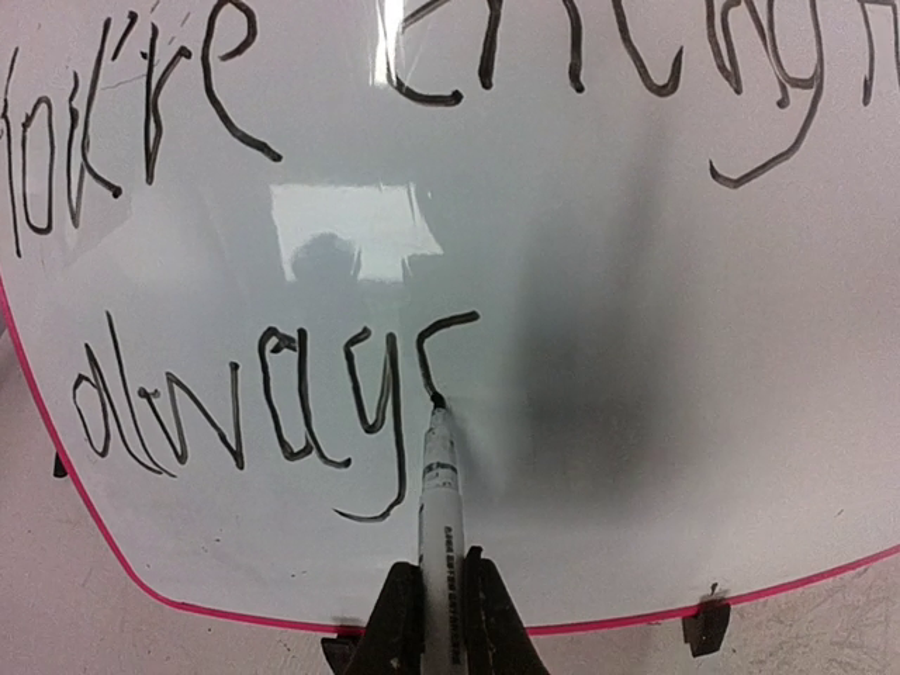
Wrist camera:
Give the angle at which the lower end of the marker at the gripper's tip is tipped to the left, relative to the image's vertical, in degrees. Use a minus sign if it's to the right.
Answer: -1
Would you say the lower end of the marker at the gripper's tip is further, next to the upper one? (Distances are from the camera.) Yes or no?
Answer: No.
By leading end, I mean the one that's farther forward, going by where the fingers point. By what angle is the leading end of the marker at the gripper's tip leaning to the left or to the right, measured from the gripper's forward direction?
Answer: Left by 1 deg.
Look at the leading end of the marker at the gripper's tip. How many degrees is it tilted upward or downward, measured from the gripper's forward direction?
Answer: Up by 1 deg.
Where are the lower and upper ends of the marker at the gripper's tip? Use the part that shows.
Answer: column 444, row 674 and column 437, row 392
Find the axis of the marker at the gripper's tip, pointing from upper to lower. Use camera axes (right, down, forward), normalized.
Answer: [0.04, 0.45, -0.89]
